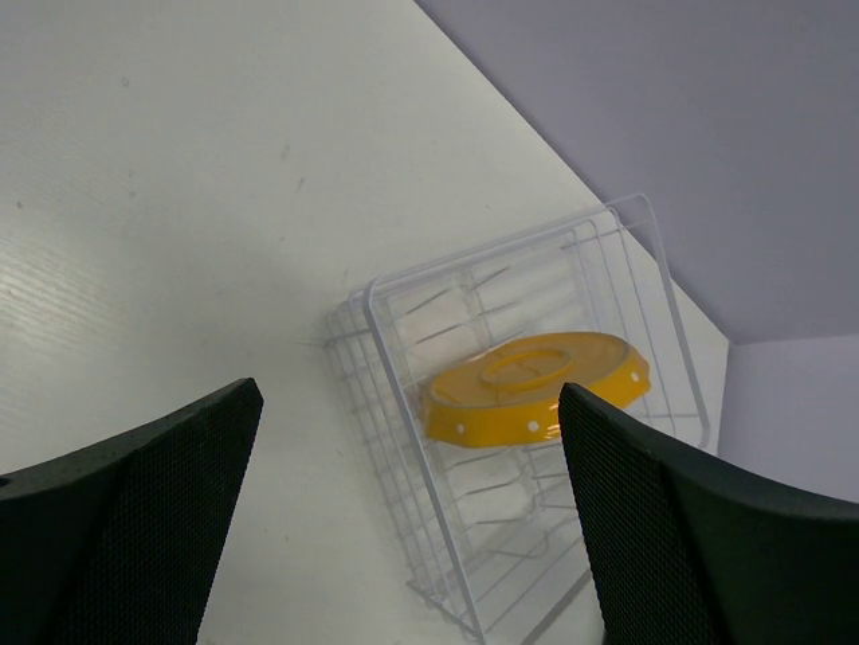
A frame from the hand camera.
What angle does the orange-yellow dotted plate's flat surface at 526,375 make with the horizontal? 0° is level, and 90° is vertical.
83 degrees
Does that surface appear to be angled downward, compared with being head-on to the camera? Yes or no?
no
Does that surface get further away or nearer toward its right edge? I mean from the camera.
nearer
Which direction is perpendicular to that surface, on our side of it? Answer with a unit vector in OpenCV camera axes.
(-0.24, -0.94, -0.23)
